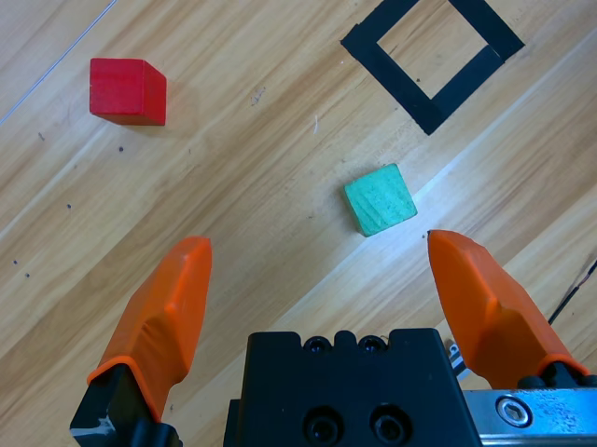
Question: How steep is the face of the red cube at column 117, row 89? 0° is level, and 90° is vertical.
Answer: 1°

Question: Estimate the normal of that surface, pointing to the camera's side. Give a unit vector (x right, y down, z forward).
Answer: x=-0.05, y=0.06, z=-1.00

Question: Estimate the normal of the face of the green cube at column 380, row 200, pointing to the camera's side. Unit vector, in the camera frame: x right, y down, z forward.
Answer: x=-0.05, y=0.04, z=-1.00

